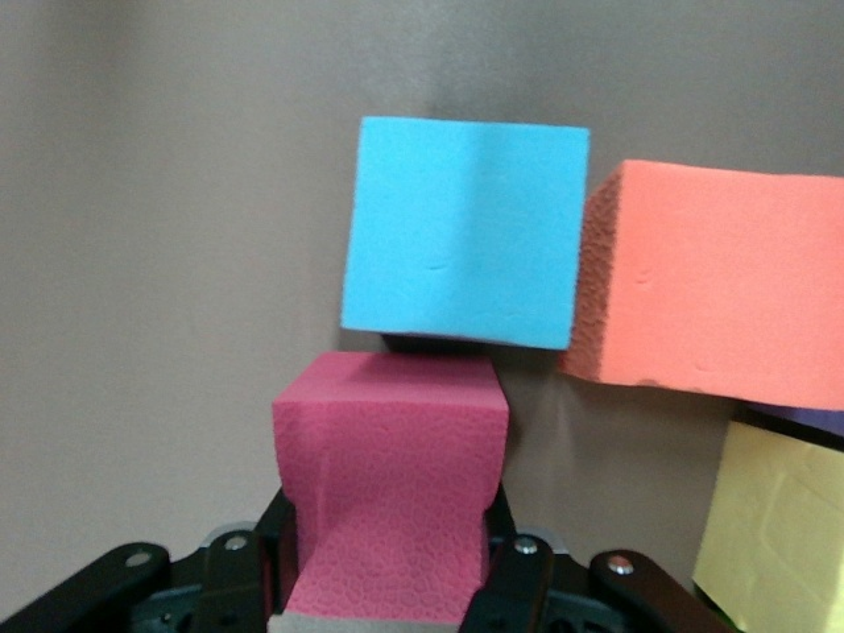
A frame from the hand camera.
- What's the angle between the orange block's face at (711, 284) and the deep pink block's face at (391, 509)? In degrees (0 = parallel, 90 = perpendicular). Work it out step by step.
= Normal (right, down, forward): (-0.09, -0.03, -1.00)
Other normal: (-0.04, 0.14, -0.99)
Result: 10 deg.
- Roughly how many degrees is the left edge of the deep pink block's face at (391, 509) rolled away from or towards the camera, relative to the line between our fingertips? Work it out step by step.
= Normal (right, down, forward): (-0.04, 0.14, -0.99)
Line between the fingertips: (1.00, -0.02, -0.01)
Result: 2 deg away.
